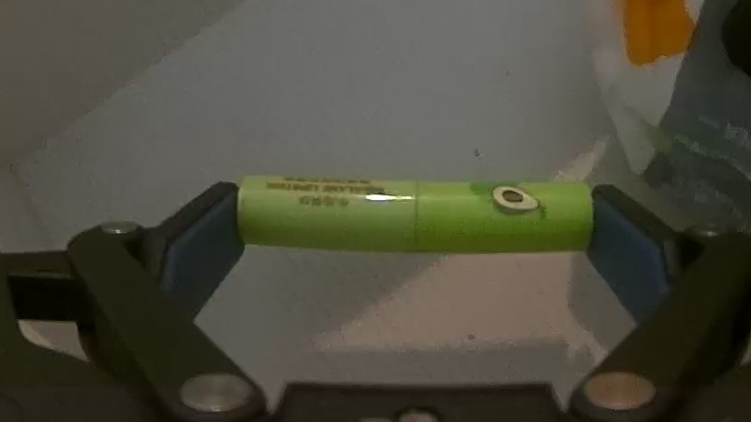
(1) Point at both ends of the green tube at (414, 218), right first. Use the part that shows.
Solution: (591, 217) and (237, 211)
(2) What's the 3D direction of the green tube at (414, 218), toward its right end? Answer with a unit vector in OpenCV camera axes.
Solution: (1.00, 0.02, -0.05)
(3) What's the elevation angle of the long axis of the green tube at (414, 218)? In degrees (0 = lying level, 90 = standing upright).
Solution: 2°
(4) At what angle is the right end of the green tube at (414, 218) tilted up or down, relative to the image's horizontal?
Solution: 1° down
